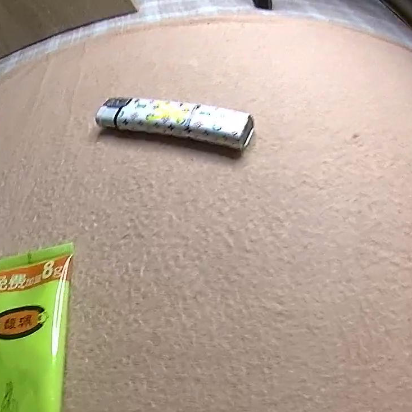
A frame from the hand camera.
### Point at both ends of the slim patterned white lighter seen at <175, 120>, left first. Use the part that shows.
<95, 112> and <253, 138>

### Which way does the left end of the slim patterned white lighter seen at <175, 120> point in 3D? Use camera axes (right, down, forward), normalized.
(-0.89, -0.27, 0.36)

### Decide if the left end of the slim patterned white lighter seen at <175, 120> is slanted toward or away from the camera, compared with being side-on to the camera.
Away from the camera

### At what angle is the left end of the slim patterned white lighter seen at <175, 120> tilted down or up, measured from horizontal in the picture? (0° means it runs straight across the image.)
Up by 10°

